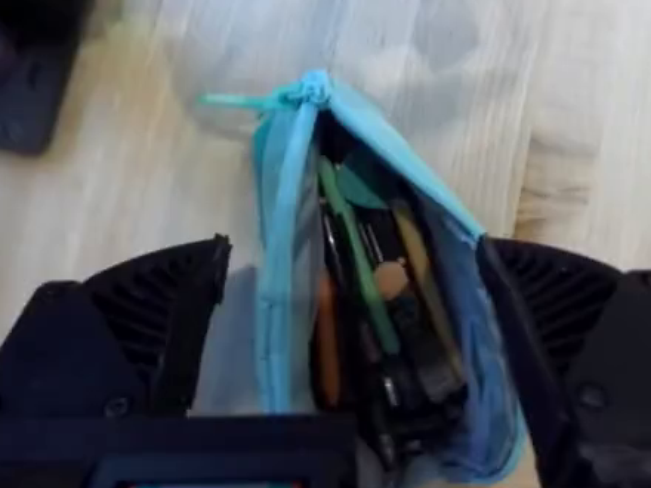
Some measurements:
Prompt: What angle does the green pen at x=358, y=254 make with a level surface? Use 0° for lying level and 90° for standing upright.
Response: 4 deg.

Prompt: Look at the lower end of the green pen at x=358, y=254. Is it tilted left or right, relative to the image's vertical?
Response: Right.

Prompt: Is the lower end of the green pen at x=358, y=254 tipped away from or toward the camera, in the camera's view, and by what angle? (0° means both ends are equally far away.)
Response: 4 deg away.

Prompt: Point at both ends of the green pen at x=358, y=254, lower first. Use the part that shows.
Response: x=394, y=355 and x=322, y=157

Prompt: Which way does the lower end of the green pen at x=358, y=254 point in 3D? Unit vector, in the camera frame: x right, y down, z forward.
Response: (0.34, 0.94, 0.02)

